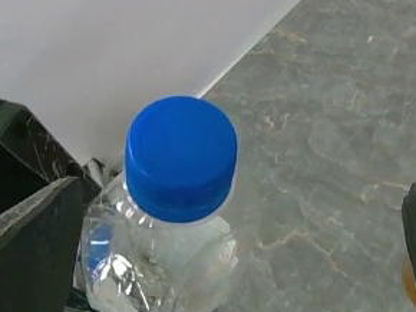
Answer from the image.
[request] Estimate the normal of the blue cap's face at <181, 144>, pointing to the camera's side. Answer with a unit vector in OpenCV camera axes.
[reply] [0.05, -0.40, -0.92]
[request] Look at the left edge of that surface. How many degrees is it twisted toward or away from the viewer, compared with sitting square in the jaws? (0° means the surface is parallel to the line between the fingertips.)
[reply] Toward the viewer by 7°.
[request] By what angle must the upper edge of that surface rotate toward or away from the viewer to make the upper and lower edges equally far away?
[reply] Turn it toward the viewer by 25°.
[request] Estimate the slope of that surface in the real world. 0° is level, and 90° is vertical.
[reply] 41°.
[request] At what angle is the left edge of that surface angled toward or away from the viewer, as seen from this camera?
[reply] Toward the viewer by 1°.
